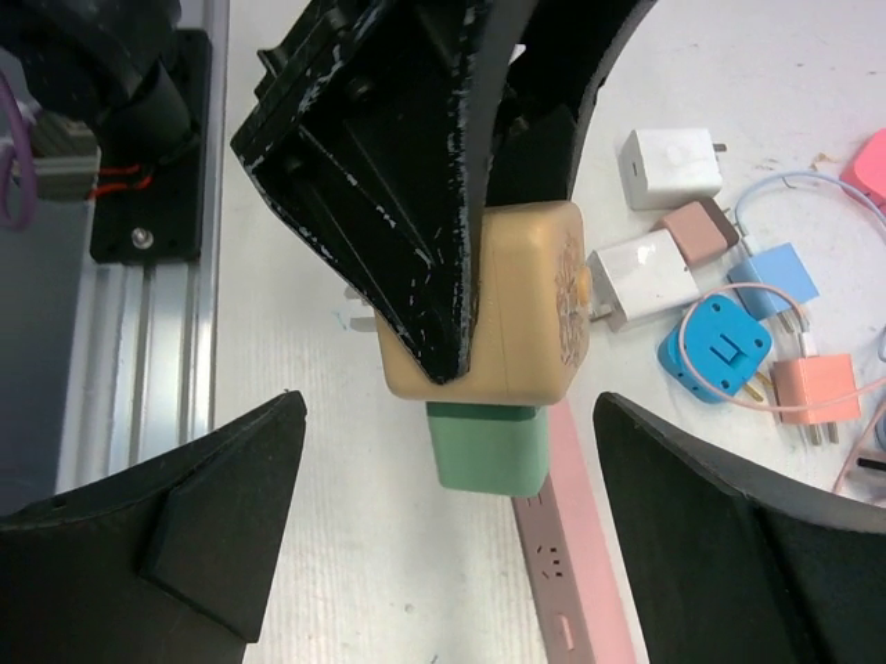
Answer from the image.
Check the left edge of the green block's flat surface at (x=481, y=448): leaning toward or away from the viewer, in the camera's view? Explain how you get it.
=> Normal (right, down, forward): x=-0.40, y=0.38, z=-0.83
Result: away from the viewer
